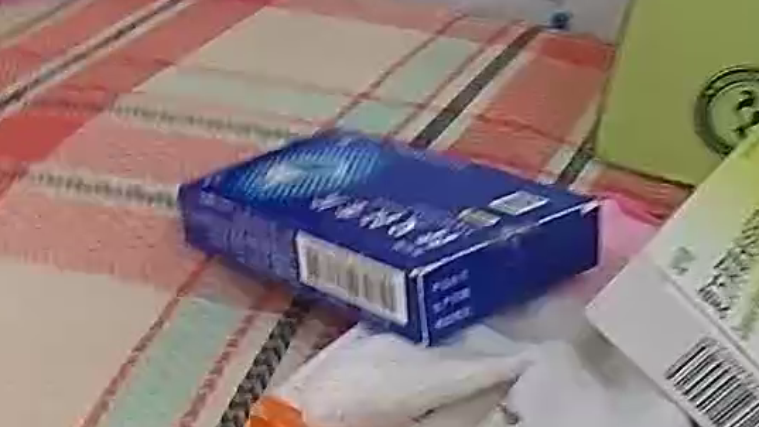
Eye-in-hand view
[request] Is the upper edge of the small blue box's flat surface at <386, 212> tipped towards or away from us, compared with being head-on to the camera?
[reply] away
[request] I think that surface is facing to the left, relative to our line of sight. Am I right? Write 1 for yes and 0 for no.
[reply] 1
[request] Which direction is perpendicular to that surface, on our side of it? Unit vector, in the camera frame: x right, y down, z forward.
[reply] [-0.10, -0.93, -0.37]
